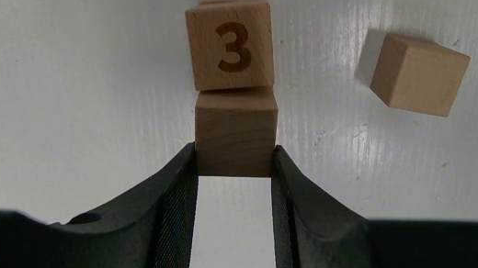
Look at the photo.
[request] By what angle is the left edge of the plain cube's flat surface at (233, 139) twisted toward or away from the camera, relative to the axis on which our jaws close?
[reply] 1° toward
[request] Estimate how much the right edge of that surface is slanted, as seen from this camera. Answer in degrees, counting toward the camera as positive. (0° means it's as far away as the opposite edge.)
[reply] 2
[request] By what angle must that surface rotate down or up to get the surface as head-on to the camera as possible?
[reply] Turn it 27° up
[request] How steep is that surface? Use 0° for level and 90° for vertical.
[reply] 2°
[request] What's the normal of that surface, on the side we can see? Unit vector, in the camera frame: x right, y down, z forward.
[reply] [-0.02, 0.44, -0.90]
